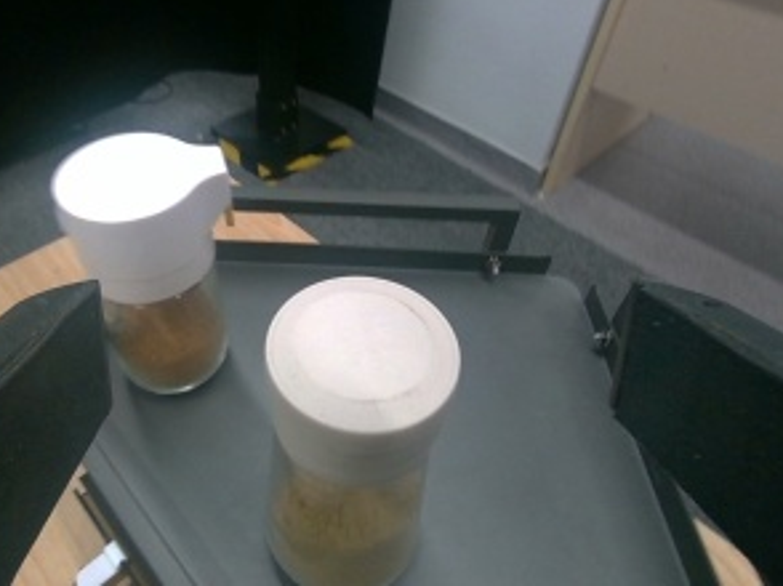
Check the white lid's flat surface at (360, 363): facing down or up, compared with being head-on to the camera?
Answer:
up
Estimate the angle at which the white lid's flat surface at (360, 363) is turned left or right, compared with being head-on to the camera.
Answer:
4° right
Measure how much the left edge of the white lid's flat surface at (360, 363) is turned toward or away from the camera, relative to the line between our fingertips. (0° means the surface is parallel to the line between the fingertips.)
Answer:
1° away from the camera
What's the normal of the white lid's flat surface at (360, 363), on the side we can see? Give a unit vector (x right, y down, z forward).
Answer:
[0.08, -0.71, -0.70]
